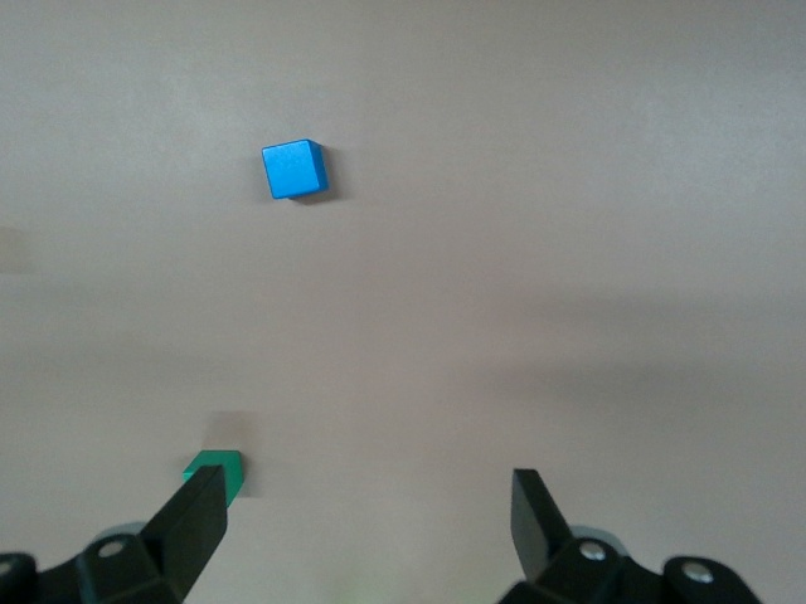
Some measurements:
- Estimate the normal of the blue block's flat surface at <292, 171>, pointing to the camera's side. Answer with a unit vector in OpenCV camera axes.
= (-0.02, 0.24, -0.97)
